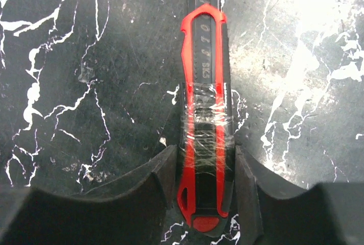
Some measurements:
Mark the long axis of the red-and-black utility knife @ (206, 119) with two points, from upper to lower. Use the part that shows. (203, 0) and (209, 236)
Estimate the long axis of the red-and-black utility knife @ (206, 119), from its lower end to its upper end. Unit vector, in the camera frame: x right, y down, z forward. x=-0.03, y=-1.00, z=-0.09
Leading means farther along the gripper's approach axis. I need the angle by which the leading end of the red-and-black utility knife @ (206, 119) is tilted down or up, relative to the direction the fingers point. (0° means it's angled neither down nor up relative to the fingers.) 46° up
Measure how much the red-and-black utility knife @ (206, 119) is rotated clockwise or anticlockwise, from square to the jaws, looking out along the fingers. 1° anticlockwise
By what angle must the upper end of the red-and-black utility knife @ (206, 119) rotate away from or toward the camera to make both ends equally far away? Turn it 6° away from the camera
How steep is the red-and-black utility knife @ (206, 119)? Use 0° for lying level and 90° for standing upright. 2°
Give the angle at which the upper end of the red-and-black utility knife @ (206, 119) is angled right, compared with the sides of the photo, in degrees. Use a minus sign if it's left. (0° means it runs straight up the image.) -1
